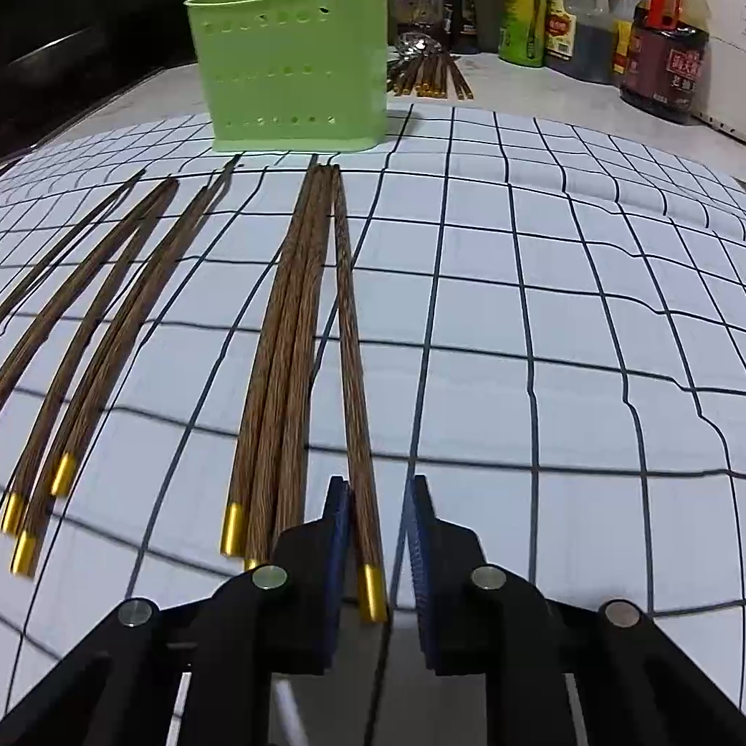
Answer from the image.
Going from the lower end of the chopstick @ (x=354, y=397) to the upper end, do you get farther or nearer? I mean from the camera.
farther
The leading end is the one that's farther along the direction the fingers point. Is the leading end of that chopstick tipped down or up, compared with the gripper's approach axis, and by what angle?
up by 38 deg
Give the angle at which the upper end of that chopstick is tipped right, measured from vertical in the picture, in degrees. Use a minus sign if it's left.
-5
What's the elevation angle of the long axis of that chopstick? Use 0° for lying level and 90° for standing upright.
0 deg
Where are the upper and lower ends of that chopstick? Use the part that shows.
(x=337, y=171) and (x=375, y=622)
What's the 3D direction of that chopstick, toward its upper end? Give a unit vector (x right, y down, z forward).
x=-0.09, y=-0.77, z=0.63
